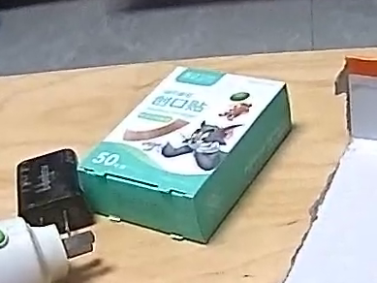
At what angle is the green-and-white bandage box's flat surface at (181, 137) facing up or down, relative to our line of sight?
up by 55°
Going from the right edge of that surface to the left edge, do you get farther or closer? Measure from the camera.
farther
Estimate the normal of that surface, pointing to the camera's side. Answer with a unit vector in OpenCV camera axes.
[-0.19, -0.80, -0.57]
